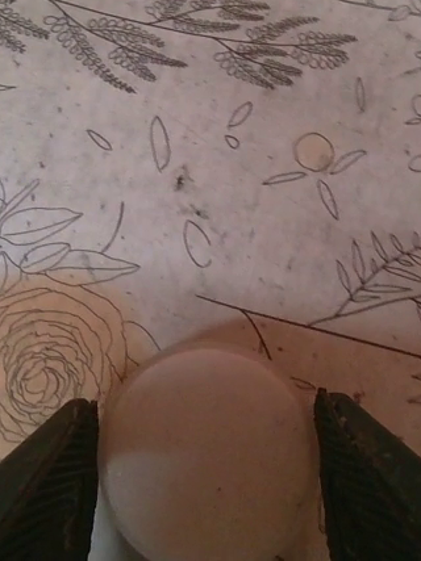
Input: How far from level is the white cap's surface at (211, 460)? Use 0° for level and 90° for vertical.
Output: 4°
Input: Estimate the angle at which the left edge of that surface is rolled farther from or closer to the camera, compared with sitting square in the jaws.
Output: 1° closer
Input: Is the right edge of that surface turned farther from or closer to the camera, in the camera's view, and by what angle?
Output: 2° farther
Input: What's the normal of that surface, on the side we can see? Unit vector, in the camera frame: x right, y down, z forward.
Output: [0.03, -0.22, -0.97]
